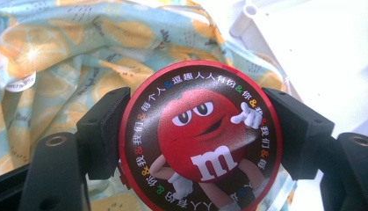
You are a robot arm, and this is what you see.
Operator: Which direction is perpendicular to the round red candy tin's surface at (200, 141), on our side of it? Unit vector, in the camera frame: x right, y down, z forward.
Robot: [0.05, -0.10, -0.99]
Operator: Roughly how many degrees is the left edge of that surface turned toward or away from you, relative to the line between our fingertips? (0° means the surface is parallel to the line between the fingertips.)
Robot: Toward by 2 deg.
